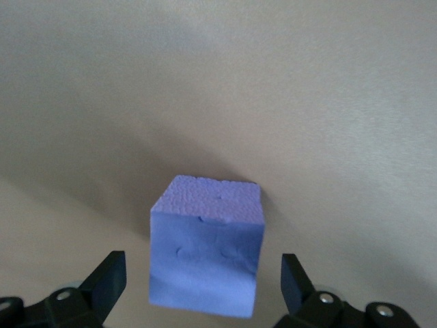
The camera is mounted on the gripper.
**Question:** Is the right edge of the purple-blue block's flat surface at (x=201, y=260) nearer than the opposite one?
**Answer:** yes

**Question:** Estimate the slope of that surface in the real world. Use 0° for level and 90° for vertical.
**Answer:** 1 deg

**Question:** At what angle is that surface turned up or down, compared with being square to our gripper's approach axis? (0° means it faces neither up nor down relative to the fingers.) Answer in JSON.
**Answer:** {"direction": "down", "degrees": 11}

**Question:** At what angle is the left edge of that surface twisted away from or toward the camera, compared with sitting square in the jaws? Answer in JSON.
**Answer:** {"direction": "away", "degrees": 5}

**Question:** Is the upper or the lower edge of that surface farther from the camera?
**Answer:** the lower edge

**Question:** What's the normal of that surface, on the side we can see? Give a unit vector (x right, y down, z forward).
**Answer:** [-0.09, 0.26, -0.96]

